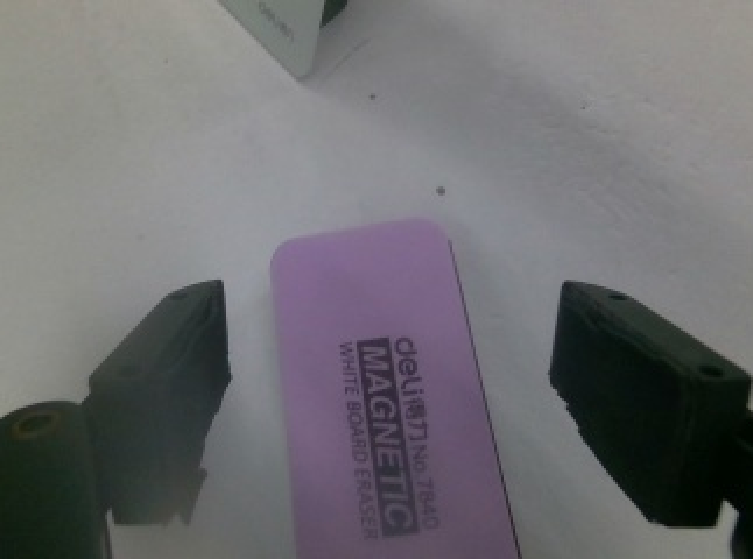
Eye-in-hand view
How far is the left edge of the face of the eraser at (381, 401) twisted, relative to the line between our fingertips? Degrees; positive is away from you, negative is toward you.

7

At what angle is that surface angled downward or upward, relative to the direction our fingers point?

37° upward.

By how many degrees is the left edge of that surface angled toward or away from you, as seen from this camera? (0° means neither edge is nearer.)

2° away from me.

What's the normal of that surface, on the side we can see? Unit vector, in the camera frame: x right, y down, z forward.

[-0.05, -0.32, -0.95]

